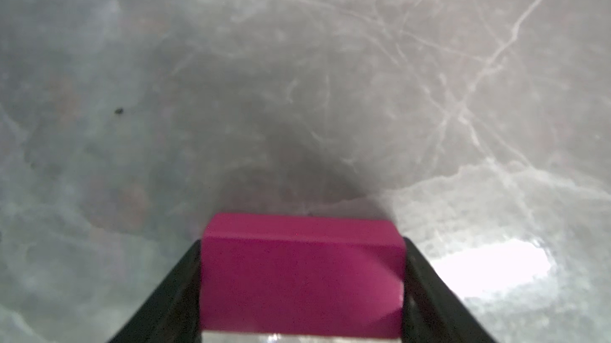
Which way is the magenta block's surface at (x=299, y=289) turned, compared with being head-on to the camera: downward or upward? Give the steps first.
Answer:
Normal (right, down, forward): [0.00, 0.23, -0.97]
Result: Downward.
